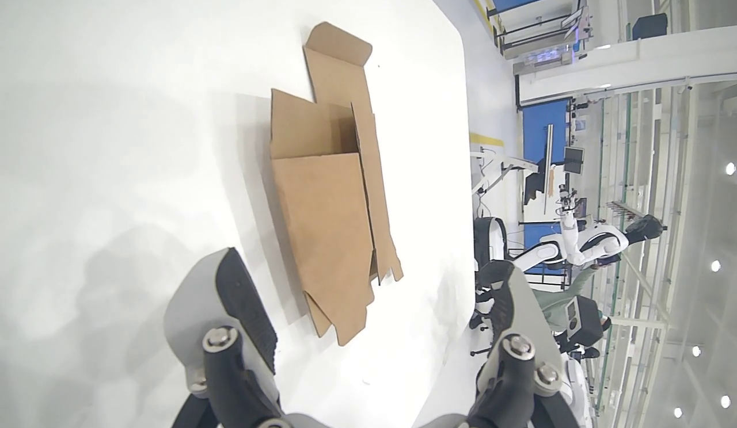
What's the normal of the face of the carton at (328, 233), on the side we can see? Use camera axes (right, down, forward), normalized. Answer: (0.82, -0.02, -0.58)
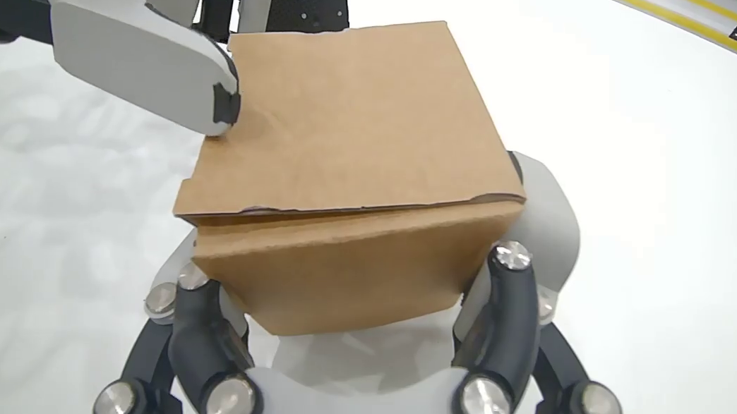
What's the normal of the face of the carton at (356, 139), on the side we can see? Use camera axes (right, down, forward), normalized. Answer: (0.00, -0.50, -0.86)
